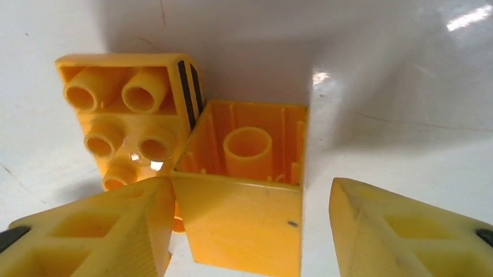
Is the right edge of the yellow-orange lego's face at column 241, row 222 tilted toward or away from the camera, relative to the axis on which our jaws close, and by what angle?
12 degrees toward the camera
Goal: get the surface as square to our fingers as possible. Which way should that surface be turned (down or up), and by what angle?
Turn it 4 degrees up
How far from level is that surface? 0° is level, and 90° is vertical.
1 degree
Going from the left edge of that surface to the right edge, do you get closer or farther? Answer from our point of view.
Closer
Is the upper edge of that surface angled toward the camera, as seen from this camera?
Yes
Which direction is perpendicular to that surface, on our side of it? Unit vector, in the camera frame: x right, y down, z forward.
[-0.22, 0.65, -0.73]
